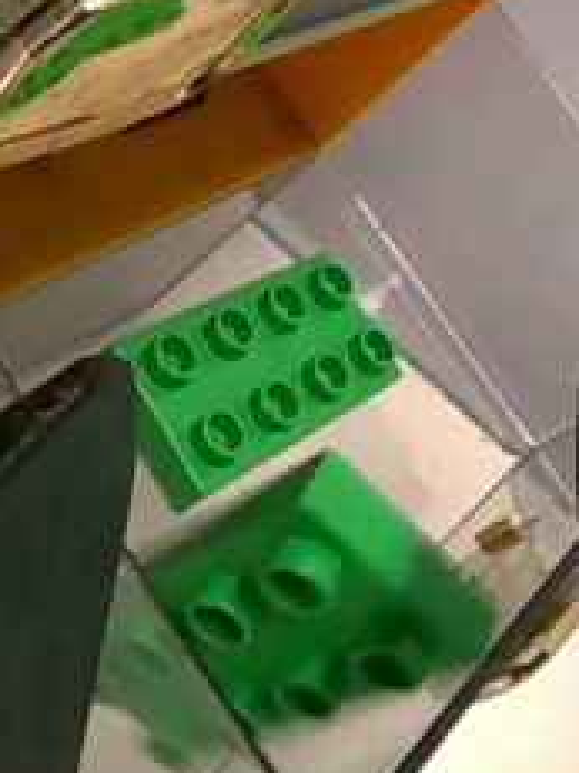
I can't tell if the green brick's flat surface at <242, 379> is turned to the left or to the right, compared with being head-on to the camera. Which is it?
Right
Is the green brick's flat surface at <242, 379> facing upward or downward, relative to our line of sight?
Up
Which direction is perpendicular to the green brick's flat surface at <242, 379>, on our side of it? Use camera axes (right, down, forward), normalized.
(0.56, -0.45, -0.70)
